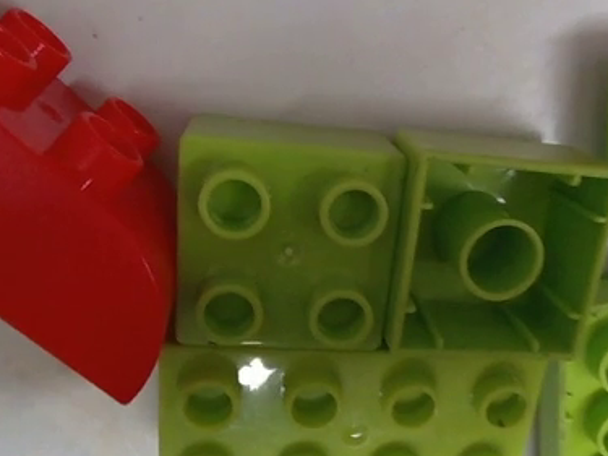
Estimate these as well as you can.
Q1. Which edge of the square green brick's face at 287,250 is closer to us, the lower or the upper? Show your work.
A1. Normal (right, down, forward): (0.07, 0.26, -0.96)
Result: upper

